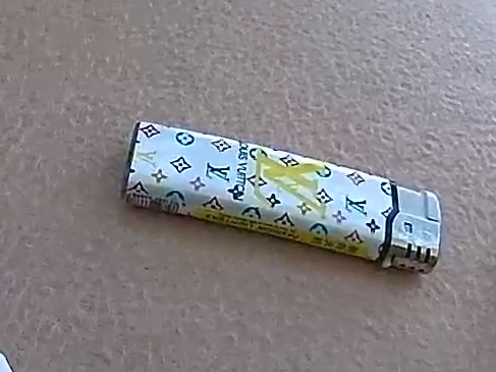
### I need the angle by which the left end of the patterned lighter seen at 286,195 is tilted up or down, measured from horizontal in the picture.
17° up.

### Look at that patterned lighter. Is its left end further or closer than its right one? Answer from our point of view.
Closer.

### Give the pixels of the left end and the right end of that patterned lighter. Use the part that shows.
128,151 and 440,248

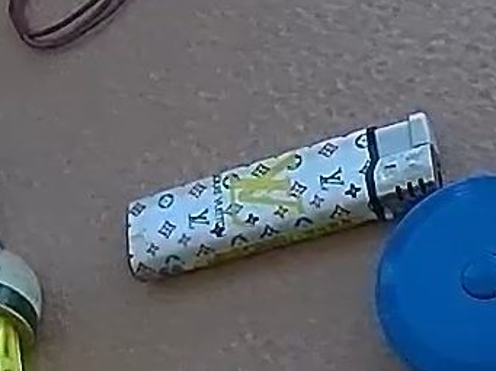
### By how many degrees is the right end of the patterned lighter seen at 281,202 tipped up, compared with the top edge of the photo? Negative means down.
17

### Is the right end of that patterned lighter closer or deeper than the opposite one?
Closer.

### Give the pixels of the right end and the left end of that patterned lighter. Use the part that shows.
440,154 and 124,250

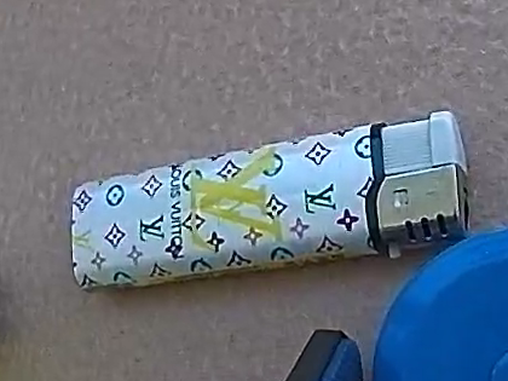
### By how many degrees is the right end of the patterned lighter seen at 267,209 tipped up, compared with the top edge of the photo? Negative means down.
11

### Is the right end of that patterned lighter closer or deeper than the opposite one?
Closer.

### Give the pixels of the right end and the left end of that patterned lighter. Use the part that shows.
468,171 and 69,247

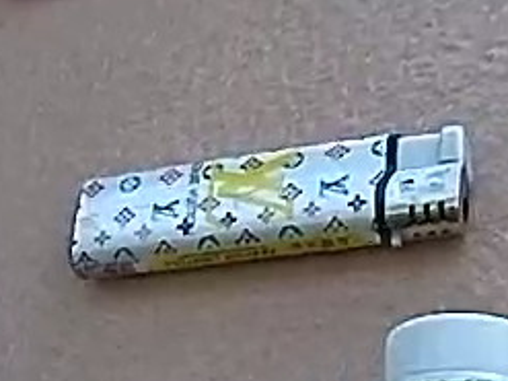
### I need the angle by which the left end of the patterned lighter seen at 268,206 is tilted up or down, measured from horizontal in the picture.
8° down.

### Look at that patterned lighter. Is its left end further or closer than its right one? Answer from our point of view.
Further.

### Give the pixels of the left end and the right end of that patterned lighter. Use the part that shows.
67,235 and 470,180

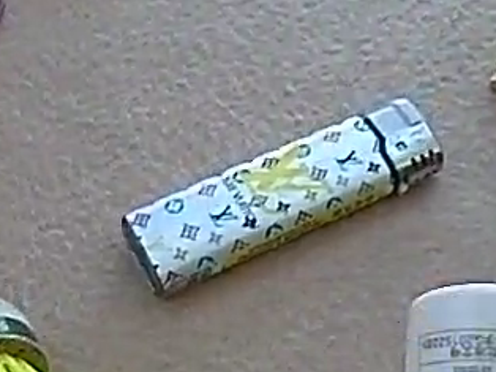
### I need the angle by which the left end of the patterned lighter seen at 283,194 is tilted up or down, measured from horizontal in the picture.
25° down.

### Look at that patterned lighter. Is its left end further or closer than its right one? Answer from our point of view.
Closer.

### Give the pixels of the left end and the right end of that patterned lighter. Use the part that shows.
138,263 and 431,127

